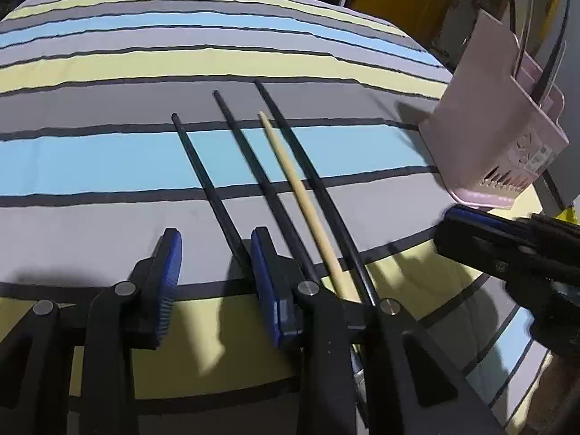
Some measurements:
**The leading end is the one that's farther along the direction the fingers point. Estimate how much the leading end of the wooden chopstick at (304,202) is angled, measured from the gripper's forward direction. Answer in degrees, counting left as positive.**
18

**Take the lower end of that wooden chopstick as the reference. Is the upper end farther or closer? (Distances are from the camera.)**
farther

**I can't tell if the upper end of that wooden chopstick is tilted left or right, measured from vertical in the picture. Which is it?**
left

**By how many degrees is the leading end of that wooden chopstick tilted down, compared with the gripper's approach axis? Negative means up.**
-37

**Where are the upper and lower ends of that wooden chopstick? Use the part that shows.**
(258,112) and (344,294)

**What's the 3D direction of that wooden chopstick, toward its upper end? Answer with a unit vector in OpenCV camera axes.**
[-0.38, -0.86, 0.34]

